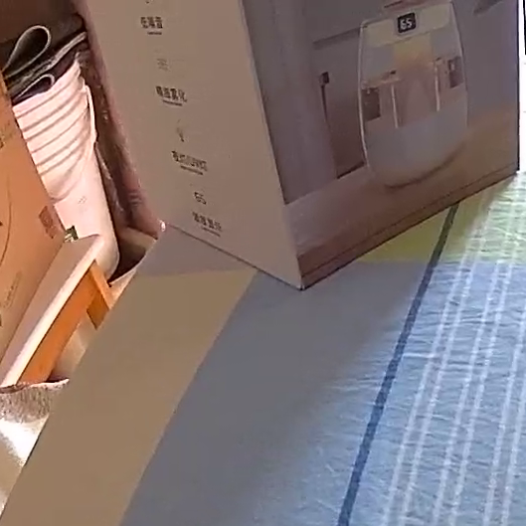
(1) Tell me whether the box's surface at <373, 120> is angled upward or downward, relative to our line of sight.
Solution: Down
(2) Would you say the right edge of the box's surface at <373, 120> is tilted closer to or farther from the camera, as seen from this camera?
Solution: Farther
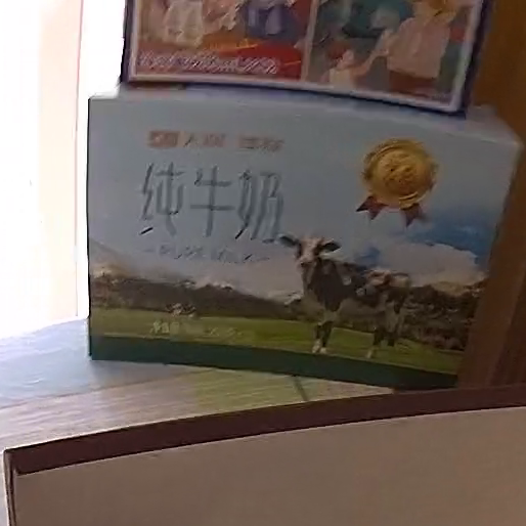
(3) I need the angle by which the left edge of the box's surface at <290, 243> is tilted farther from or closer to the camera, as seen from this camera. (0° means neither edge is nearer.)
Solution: Farther by 4°
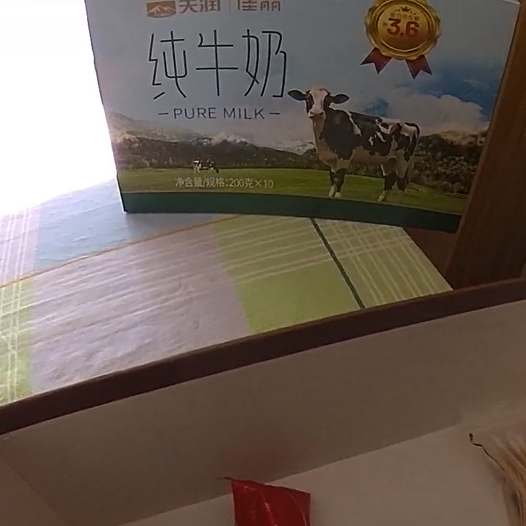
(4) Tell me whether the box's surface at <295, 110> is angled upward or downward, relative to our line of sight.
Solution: Down
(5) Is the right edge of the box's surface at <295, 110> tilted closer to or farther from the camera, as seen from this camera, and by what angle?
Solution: Closer by 3°
